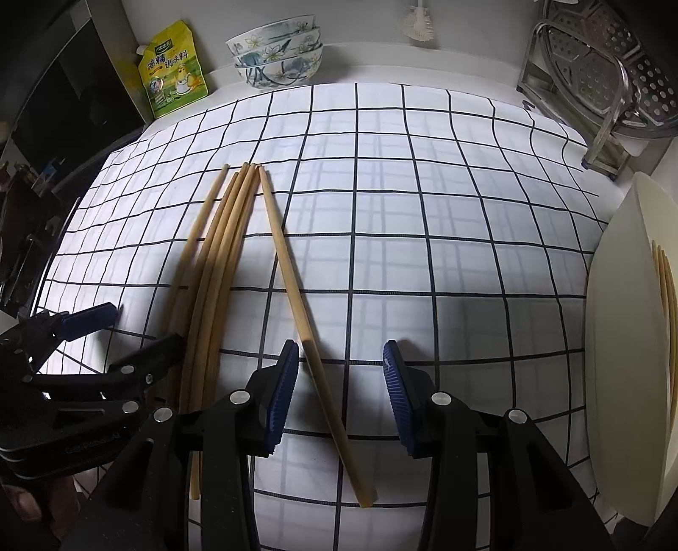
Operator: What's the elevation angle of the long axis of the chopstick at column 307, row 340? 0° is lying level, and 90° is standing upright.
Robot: 1 deg
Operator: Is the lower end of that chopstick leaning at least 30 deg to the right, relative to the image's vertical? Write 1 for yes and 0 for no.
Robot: 0
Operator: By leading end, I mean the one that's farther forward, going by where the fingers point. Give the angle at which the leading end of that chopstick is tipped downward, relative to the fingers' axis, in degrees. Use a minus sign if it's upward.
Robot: -51
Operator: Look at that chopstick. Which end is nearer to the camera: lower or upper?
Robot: the lower end
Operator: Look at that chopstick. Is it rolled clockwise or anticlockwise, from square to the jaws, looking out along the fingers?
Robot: anticlockwise
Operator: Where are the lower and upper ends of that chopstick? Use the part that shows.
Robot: column 367, row 507 and column 262, row 166
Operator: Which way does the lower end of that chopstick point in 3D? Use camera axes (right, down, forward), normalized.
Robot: x=0.32, y=0.84, z=-0.44
